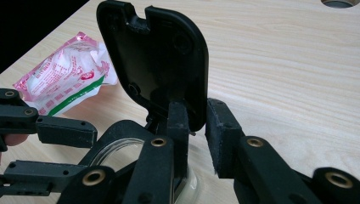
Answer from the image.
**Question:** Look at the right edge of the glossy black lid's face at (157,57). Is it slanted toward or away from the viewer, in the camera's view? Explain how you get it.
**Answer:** Normal (right, down, forward): [-0.54, 0.62, -0.57]
Result: toward

